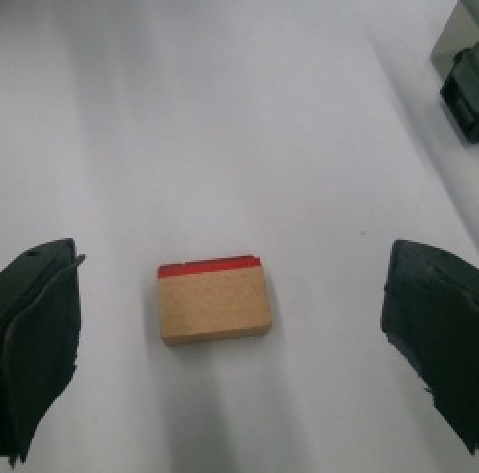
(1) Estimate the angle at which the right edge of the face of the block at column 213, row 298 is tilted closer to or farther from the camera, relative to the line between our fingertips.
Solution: closer by 4 degrees
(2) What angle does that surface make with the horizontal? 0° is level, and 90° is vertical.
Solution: 1 degree
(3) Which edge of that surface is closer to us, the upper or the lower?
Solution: lower
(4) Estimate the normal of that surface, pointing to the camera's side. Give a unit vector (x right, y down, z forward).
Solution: (0.04, -0.38, -0.93)
